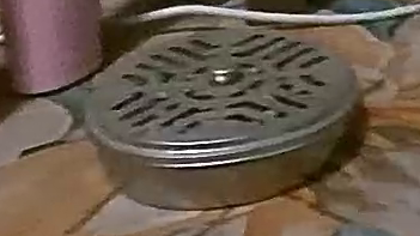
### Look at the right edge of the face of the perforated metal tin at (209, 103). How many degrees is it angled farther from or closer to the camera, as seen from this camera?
closer to the camera by 5 deg

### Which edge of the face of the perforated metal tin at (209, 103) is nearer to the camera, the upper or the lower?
the lower edge

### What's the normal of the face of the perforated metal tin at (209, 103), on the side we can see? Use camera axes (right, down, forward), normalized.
(-0.05, -0.85, -0.52)

